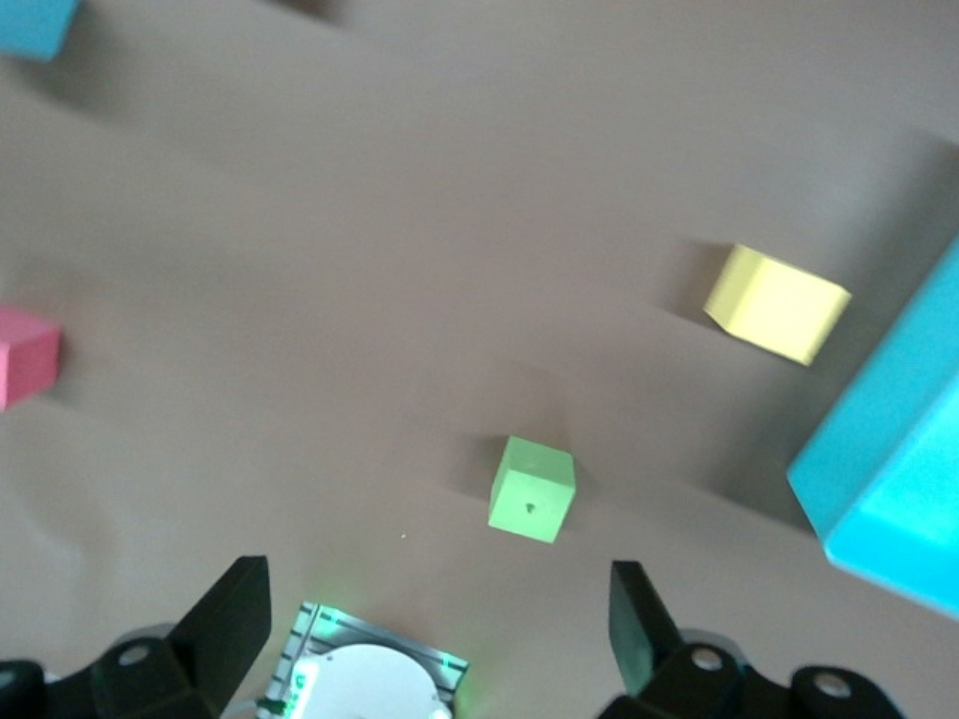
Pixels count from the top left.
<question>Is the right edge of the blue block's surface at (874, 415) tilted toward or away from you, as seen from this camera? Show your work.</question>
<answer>Normal (right, down, forward): x=-0.91, y=-0.42, z=-0.01
Result: Toward.</answer>
